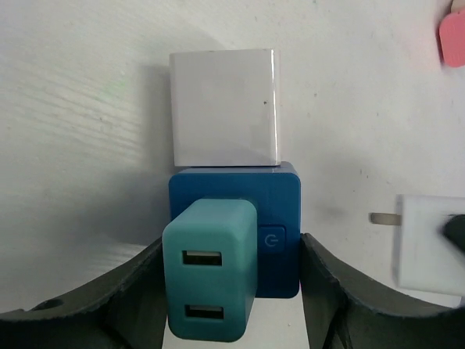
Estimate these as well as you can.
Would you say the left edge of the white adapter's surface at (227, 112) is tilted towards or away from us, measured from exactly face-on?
away from us
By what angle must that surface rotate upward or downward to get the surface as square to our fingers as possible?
turn it 41 degrees downward
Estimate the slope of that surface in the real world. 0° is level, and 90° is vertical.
43 degrees
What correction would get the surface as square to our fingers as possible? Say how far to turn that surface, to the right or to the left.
turn it 6 degrees to the right
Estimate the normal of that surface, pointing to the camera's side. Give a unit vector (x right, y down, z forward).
[-0.13, 0.07, -0.99]
